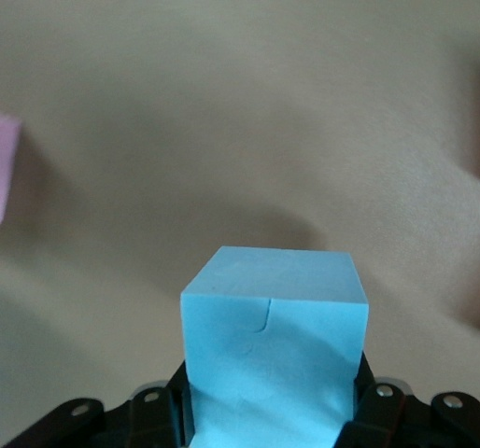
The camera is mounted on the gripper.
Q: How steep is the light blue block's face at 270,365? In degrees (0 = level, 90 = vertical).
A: 3 degrees
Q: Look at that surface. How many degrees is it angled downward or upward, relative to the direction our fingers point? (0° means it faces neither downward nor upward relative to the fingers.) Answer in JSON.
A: {"direction": "down", "degrees": 6}
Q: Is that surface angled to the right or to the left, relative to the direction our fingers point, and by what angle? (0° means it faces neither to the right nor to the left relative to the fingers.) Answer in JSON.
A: {"direction": "left", "degrees": 1}
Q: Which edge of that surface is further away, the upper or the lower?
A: Lower
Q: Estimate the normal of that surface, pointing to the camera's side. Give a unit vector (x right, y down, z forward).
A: [-0.16, 0.22, -0.96]
